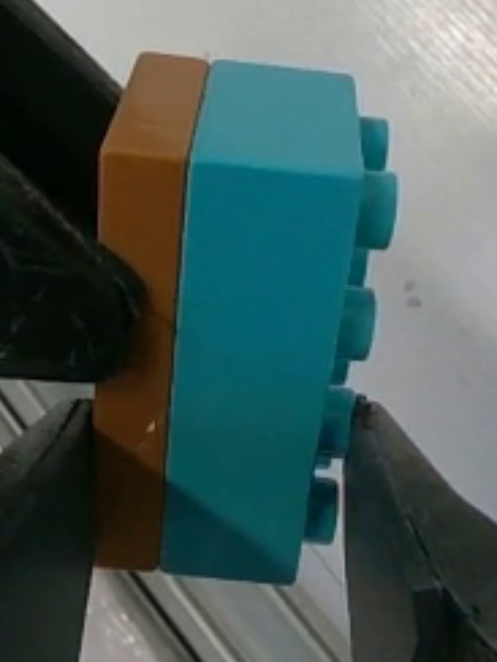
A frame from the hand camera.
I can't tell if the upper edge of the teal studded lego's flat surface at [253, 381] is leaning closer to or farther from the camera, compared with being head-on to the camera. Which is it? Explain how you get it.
Normal (right, down, forward): (-0.03, 0.50, -0.87)
Result: Closer
